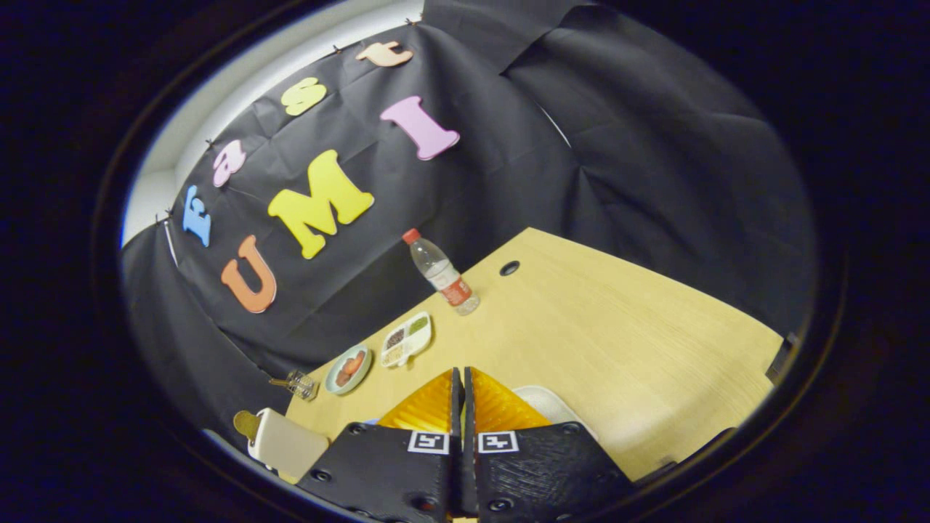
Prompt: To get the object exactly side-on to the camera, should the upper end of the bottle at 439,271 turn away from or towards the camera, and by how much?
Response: Turn it 15 degrees away from the camera.

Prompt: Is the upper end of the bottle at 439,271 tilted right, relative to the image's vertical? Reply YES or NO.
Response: NO

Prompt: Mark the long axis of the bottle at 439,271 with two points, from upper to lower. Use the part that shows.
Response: 407,232 and 472,310

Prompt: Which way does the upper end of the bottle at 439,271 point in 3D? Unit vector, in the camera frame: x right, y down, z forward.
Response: (-0.54, -0.80, -0.26)

